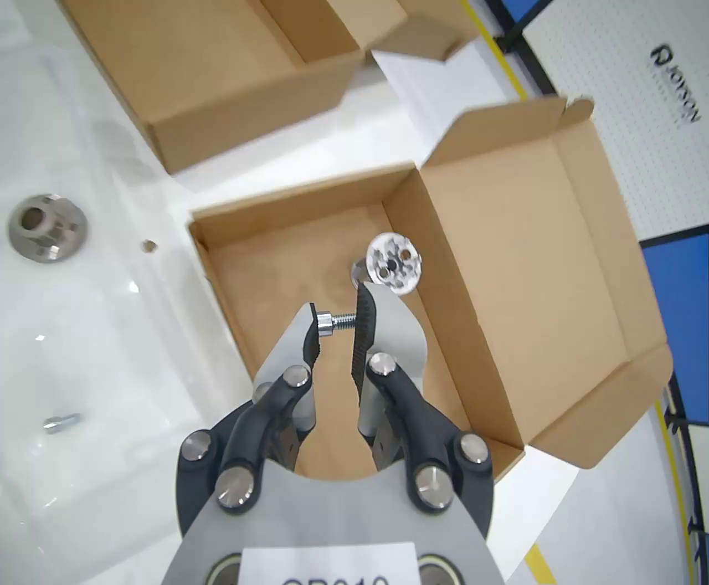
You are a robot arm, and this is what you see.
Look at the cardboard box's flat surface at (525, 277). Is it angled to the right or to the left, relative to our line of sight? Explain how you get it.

Normal (right, down, forward): [0.21, -0.02, -0.98]
Result: right

